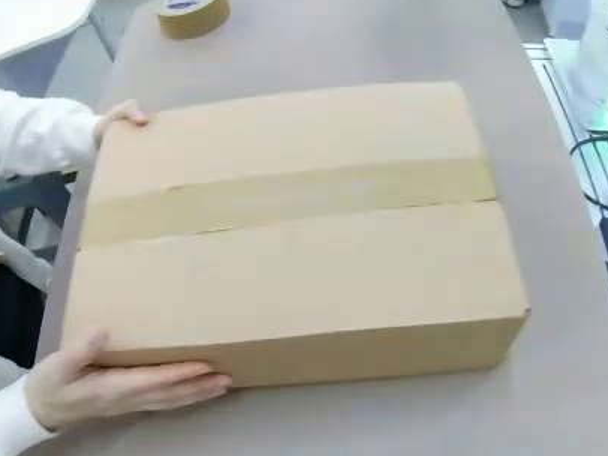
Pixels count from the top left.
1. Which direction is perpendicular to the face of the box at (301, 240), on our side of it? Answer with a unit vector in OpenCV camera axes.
[-0.14, -0.57, -0.81]
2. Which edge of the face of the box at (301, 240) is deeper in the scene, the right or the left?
the left edge
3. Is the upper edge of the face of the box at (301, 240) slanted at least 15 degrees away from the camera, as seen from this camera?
yes
